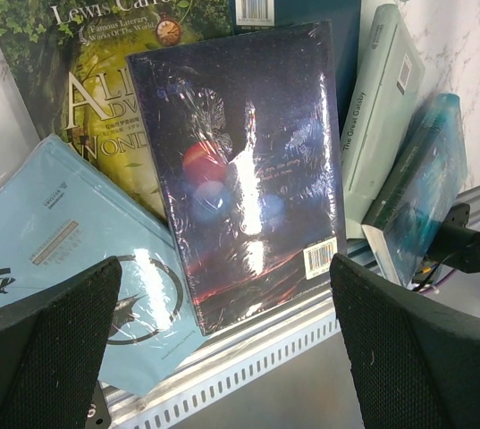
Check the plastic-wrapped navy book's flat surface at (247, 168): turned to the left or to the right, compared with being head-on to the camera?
right
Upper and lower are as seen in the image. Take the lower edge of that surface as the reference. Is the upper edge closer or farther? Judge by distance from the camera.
closer
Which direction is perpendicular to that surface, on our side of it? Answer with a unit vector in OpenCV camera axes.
x=0.40, y=0.28, z=-0.87
